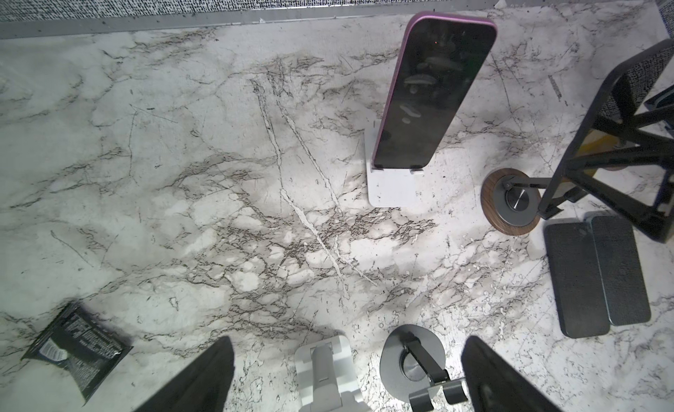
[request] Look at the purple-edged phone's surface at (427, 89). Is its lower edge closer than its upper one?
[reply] no
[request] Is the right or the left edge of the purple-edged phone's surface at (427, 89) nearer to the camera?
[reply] left
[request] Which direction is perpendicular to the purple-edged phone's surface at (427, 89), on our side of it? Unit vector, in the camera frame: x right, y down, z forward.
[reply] (0.07, 0.83, -0.55)
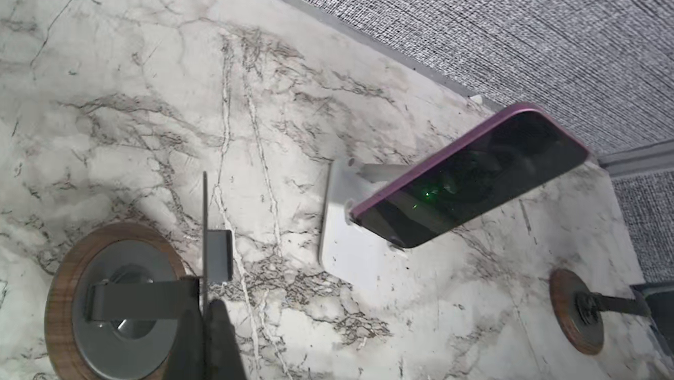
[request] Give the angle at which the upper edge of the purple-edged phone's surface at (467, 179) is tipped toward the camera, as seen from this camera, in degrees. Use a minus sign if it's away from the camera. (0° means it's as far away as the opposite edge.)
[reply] 50
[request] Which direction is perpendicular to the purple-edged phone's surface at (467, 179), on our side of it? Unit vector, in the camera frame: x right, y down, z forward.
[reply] (0.12, 0.76, -0.64)
